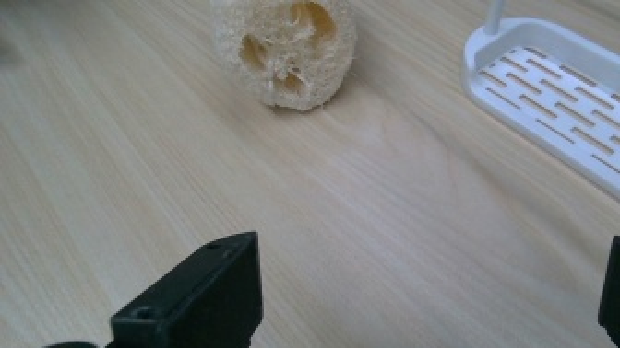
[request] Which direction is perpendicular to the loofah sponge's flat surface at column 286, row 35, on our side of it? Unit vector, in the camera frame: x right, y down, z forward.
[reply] x=0.15, y=0.55, z=-0.82
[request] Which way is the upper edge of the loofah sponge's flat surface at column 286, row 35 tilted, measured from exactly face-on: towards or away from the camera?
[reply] Towards
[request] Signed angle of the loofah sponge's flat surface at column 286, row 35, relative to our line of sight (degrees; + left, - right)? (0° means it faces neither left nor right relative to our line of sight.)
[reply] -6
